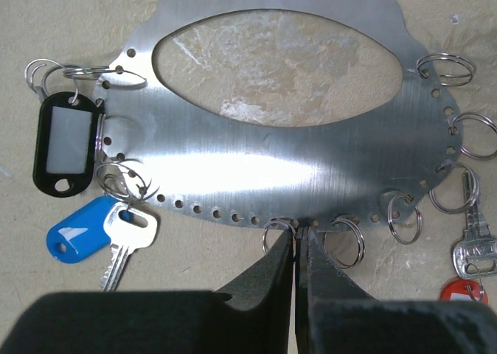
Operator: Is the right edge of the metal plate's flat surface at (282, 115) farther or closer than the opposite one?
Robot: Closer
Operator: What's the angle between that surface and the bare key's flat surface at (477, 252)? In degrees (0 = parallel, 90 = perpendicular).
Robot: 1 degree
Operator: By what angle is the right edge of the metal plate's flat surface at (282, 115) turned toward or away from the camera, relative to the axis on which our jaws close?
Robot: 4 degrees toward the camera
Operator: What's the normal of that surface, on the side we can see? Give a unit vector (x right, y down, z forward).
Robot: (-0.27, 0.12, -0.95)
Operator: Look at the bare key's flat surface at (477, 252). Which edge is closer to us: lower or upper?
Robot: The upper edge
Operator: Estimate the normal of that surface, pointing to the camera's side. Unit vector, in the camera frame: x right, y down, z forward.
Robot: (-0.26, 0.11, -0.96)
